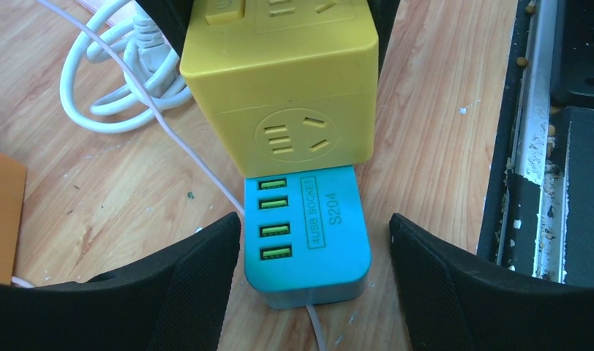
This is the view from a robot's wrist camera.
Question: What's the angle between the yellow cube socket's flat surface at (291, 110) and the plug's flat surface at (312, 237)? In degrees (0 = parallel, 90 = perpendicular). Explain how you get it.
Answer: Normal (right, down, forward): x=0.07, y=0.83, z=-0.56
Other normal: x=-0.09, y=-0.48, z=-0.87
Result: 85°

